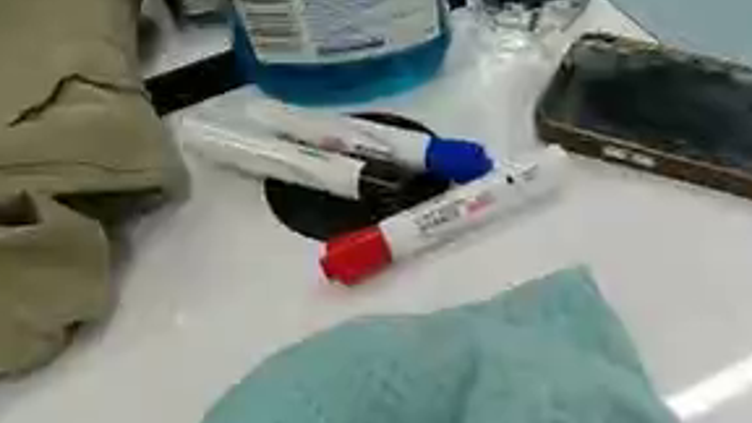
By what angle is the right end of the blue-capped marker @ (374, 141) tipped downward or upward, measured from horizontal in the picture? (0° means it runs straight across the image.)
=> 12° down
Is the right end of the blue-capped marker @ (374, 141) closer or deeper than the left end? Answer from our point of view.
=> closer
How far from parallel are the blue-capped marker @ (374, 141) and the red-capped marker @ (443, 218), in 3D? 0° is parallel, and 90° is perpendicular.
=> 49°
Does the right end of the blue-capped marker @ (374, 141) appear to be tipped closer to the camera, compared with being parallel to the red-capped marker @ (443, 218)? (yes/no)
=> yes
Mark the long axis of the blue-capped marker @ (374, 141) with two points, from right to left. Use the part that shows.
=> (492, 168) and (244, 113)
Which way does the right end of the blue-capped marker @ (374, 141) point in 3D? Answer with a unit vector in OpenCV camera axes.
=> [0.90, 0.17, -0.41]
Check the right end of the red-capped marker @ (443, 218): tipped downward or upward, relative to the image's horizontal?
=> up
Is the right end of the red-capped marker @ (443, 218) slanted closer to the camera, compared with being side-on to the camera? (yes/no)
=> no
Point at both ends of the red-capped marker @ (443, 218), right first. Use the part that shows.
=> (566, 163) and (323, 273)
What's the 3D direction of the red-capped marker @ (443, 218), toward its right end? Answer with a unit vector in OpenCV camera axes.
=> [0.90, -0.40, 0.19]
